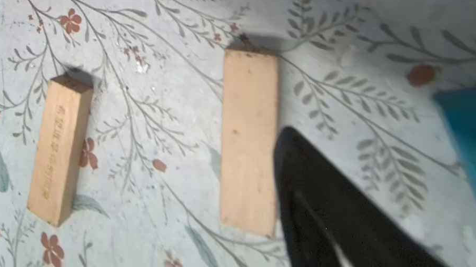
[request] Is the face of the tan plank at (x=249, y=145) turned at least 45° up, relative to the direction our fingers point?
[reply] No
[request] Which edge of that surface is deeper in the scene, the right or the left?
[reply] Left
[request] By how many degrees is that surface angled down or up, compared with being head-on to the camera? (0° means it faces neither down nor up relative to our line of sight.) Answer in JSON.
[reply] {"direction": "down", "degrees": 21}
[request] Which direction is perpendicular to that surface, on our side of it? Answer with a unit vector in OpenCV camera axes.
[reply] (-0.17, 0.33, -0.93)
